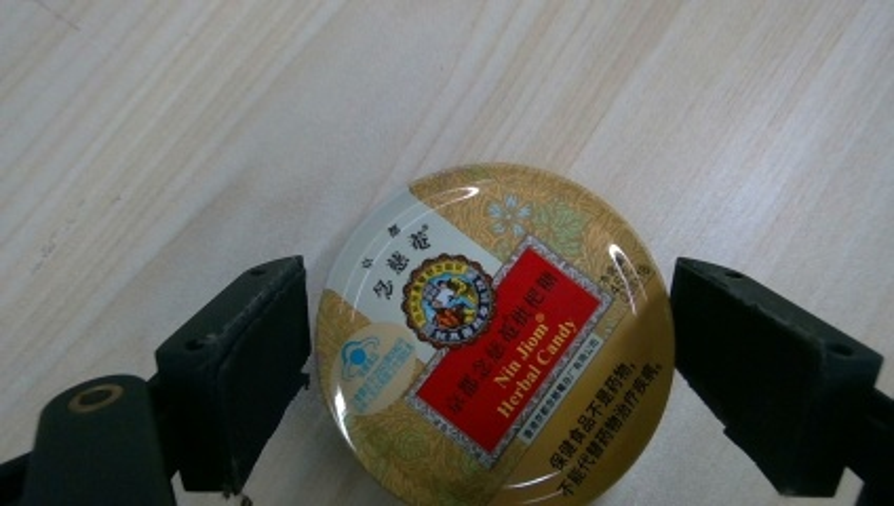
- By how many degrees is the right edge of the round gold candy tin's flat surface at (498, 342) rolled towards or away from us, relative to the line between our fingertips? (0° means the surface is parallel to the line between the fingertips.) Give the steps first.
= Normal (right, down, forward): (0.01, -0.12, -0.99)
Line between the fingertips: (1.00, 0.01, 0.00)
Result: 1 deg away
